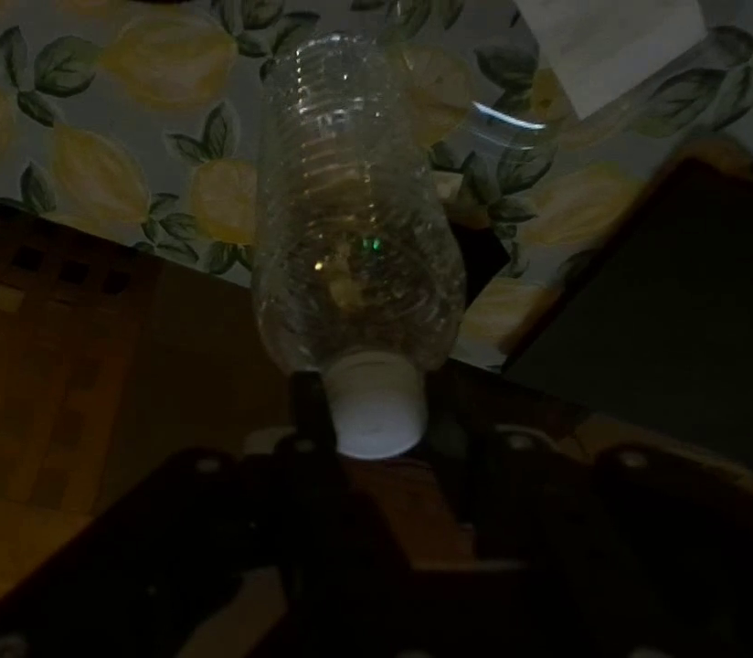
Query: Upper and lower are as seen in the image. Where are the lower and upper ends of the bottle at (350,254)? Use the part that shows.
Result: (382,458) and (316,38)
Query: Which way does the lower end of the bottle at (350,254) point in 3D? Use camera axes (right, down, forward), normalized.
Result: x=0.14, y=0.80, z=-0.59
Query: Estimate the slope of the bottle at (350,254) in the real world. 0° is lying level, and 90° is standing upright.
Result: 74 degrees.
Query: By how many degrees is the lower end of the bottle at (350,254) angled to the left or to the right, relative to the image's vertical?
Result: Right by 9 degrees.
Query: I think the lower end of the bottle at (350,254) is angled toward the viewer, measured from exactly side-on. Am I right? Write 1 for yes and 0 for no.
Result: 1
